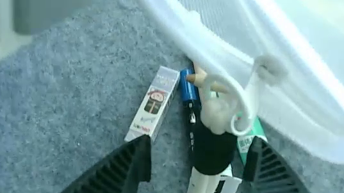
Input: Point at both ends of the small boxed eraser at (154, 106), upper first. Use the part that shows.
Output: (171, 68) and (136, 146)
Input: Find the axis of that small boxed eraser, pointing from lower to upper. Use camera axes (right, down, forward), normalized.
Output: x=0.37, y=-0.86, z=0.36
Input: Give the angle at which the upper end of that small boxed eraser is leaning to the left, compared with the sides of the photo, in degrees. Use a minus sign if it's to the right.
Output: -24
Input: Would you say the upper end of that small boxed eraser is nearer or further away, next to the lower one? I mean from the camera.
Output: further away
